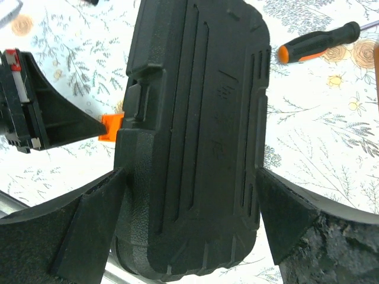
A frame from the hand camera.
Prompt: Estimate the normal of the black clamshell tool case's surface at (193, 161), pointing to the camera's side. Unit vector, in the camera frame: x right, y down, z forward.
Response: x=0.63, y=-0.01, z=-0.77

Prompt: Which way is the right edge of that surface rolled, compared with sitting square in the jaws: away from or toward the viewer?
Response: Away.

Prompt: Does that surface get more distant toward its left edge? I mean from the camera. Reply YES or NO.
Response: NO

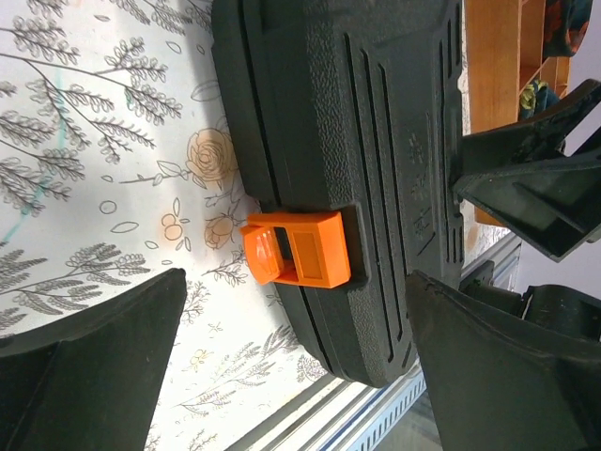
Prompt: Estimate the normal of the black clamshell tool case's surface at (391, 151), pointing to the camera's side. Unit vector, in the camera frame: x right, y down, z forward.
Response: x=0.73, y=0.17, z=-0.66

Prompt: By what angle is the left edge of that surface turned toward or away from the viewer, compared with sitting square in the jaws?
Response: Toward by 47°.

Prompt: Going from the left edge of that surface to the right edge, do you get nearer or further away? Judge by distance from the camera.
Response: Further away.

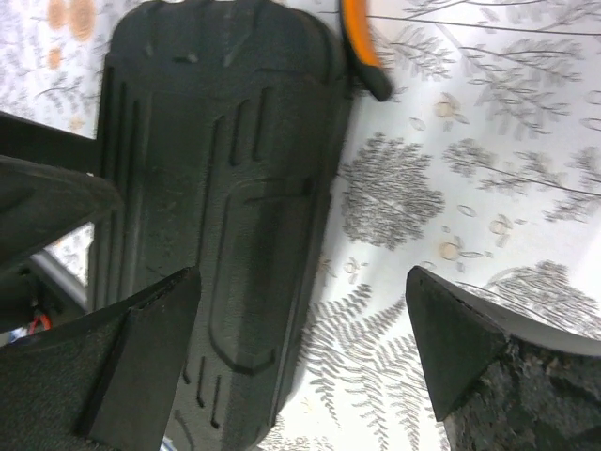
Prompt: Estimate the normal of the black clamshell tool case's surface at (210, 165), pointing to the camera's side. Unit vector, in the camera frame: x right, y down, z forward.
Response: x=-0.52, y=0.11, z=-0.85

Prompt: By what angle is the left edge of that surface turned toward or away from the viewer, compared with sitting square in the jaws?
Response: Away by 30°.

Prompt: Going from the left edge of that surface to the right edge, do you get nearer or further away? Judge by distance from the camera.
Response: Nearer.

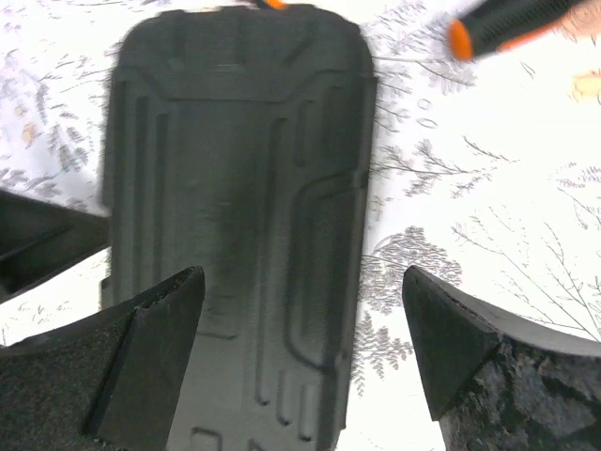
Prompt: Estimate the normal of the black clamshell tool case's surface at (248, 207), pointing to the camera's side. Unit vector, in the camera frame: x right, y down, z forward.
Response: x=-0.19, y=0.07, z=-0.98

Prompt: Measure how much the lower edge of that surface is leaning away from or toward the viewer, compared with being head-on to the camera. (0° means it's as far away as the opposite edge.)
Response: Away by 1°.

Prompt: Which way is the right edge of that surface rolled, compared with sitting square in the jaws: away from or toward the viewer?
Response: Toward.

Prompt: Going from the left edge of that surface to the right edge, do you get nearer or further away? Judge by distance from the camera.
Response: Nearer.

